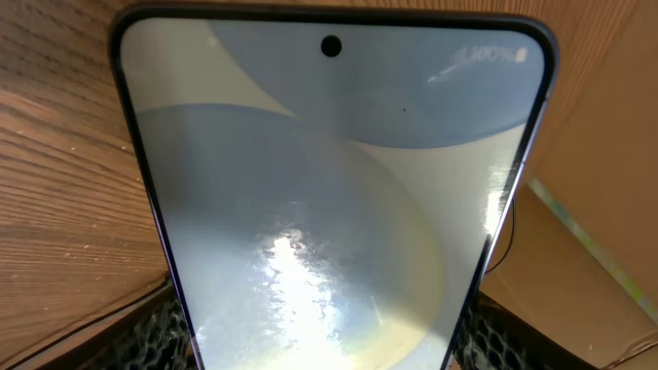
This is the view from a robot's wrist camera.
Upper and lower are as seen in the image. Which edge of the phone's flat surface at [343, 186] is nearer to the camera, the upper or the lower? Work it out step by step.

Normal (right, down, forward): [-0.04, 0.49, -0.87]
Result: upper

